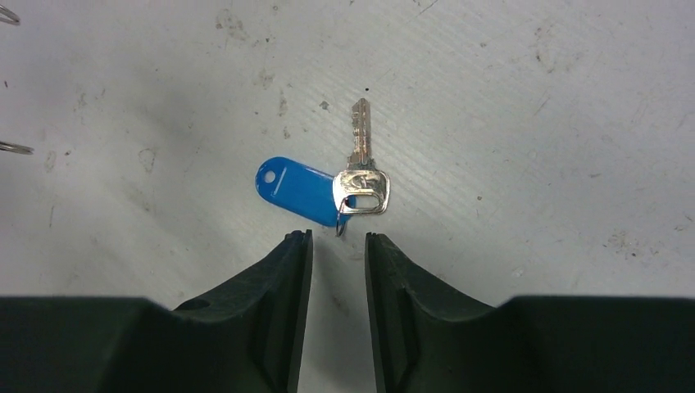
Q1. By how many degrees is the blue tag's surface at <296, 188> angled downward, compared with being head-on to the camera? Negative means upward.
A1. -8

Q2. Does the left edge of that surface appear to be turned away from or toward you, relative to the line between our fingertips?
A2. away from me

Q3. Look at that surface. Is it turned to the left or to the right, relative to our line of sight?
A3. to the left

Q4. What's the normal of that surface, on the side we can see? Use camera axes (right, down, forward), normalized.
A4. (-0.17, -0.11, -0.98)

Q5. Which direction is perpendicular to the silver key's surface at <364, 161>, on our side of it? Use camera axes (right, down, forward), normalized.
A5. (-0.04, -0.12, -0.99)

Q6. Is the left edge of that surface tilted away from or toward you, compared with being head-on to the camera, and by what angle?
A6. 0°

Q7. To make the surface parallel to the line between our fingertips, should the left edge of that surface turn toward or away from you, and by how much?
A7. turn it toward me by 3°

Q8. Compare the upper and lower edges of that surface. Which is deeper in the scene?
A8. the upper edge

